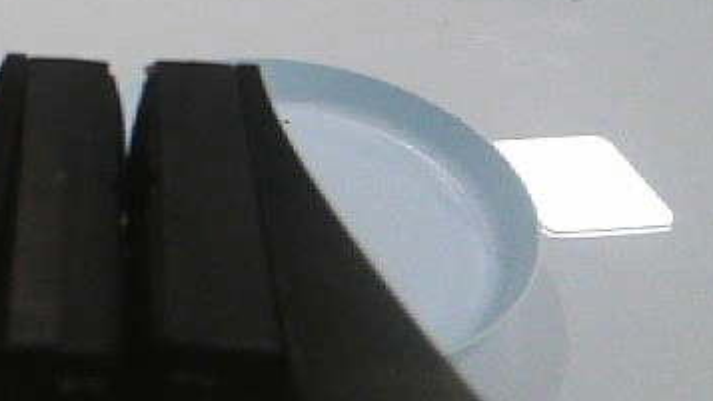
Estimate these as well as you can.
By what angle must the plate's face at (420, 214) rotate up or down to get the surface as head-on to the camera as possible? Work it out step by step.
Normal (right, down, forward): (0.11, -0.79, -0.60)
Result: Turn it 53 degrees down

